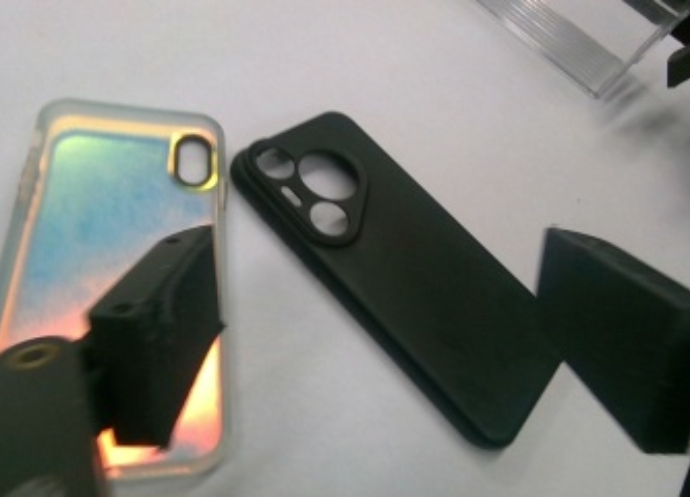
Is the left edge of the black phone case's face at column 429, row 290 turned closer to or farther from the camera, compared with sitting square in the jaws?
Closer
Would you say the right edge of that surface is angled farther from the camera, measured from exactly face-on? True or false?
True
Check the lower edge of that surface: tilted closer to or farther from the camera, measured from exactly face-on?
Closer
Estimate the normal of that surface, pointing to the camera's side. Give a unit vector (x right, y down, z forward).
x=0.31, y=-0.50, z=-0.81
